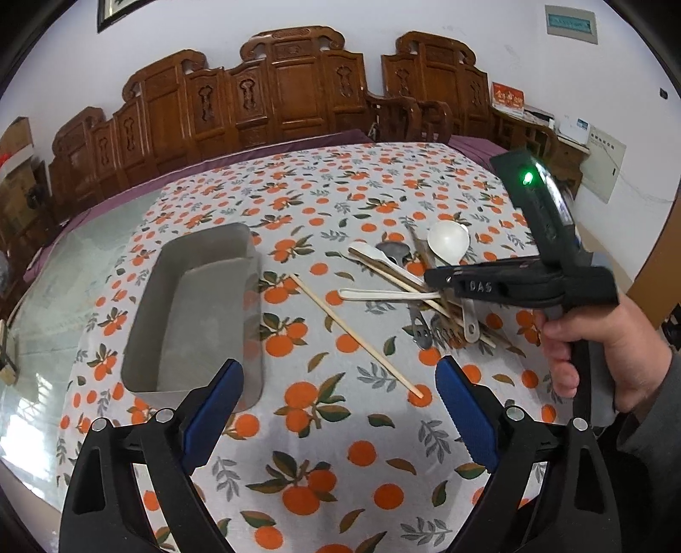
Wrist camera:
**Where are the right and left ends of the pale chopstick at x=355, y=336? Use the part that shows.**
x=422, y=397 and x=289, y=274

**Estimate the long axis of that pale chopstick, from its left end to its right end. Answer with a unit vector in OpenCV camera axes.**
(0.64, 0.51, -0.57)

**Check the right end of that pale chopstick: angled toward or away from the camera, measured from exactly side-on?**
toward the camera

